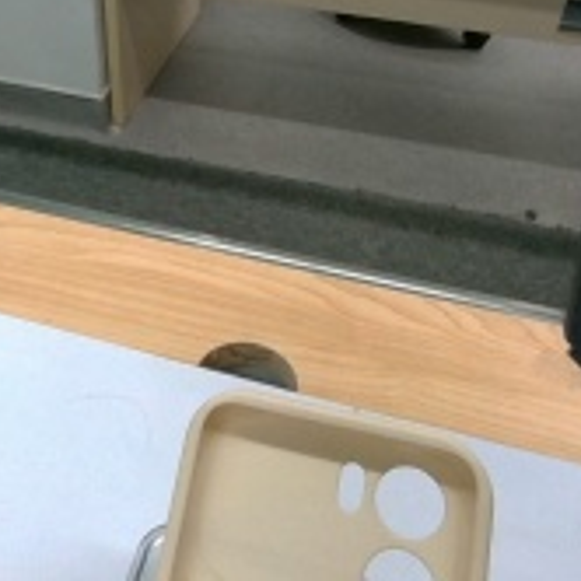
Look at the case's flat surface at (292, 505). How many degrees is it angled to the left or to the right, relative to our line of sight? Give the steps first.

Normal (right, down, forward): x=0.06, y=-0.22, z=-0.97
Result: 3 degrees to the right.

